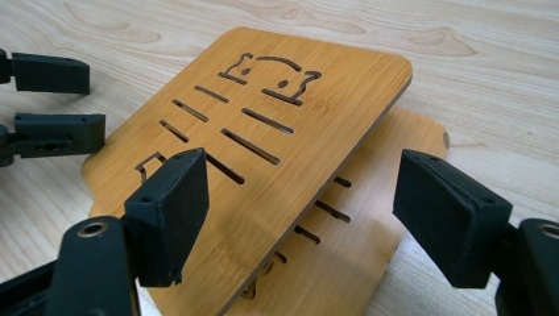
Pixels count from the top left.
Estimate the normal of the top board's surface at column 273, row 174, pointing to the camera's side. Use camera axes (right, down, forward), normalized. [-0.30, -0.54, -0.79]
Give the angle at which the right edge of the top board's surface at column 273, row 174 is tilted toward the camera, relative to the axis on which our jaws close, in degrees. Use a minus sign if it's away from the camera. 18
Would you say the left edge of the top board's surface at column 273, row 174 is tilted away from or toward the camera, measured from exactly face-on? Away from the camera.
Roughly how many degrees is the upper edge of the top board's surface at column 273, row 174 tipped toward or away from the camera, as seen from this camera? Away from the camera by 32°.
